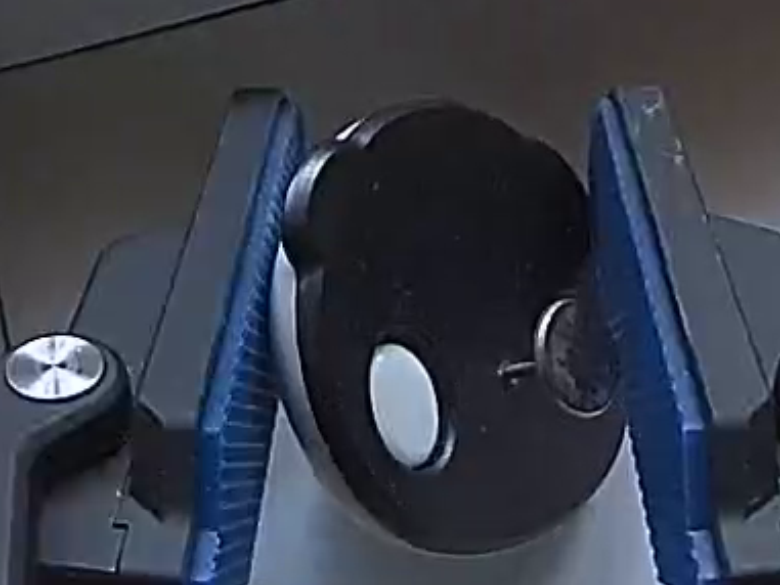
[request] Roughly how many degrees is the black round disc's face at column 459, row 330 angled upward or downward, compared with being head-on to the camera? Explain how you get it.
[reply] Normal (right, down, forward): [0.57, -0.04, -0.82]
Result: Upward by 1°
